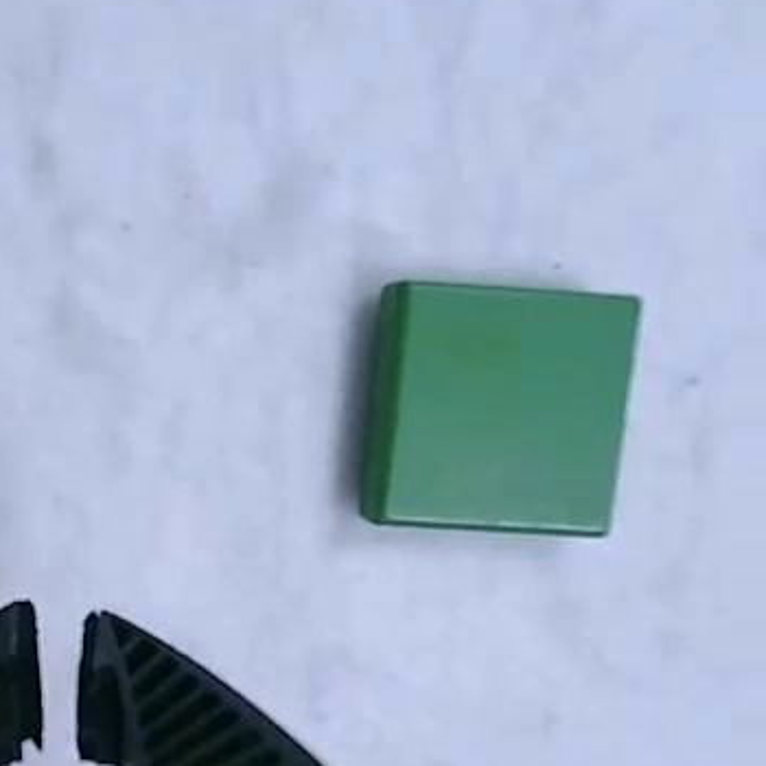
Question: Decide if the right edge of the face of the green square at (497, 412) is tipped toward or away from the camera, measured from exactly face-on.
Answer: away

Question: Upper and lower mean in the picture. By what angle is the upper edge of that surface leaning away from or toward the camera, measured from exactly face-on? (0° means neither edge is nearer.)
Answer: 4° toward

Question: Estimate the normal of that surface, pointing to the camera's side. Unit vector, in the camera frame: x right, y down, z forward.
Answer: x=0.28, y=0.03, z=-0.96

